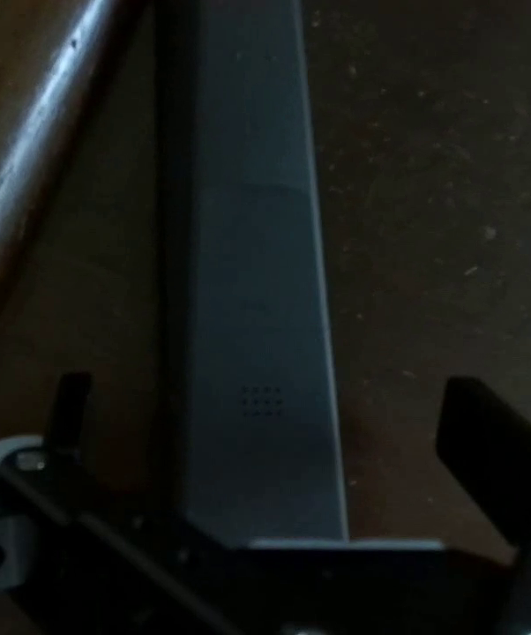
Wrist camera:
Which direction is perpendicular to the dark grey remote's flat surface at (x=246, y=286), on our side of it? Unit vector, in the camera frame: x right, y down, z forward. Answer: x=0.27, y=-0.18, z=-0.95
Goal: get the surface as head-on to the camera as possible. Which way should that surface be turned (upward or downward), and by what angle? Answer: turn it down by 14 degrees
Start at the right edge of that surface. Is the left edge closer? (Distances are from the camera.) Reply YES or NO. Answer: YES
